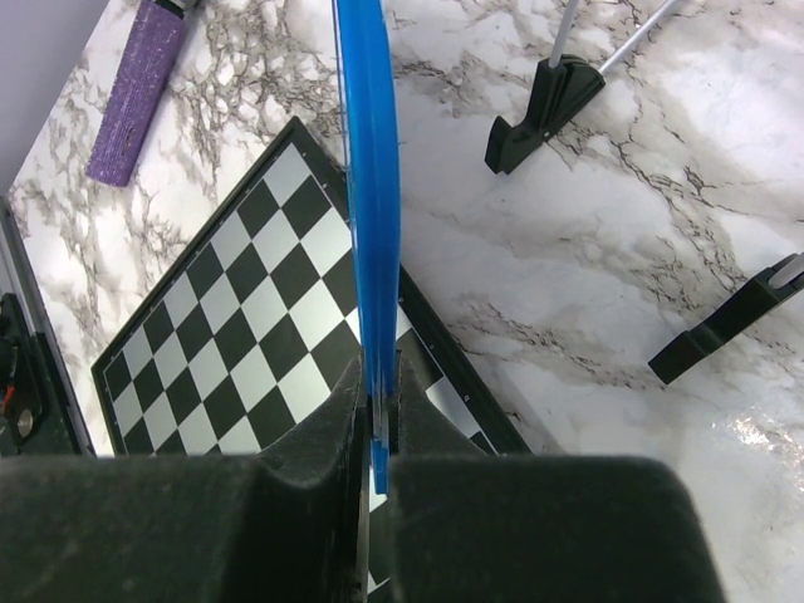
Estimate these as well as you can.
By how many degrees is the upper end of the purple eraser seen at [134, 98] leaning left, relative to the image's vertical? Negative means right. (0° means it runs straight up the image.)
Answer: -18
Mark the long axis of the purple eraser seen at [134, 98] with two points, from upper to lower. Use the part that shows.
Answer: [164, 7] and [106, 183]
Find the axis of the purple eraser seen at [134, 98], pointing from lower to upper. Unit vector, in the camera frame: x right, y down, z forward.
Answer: x=0.41, y=-0.89, z=-0.17
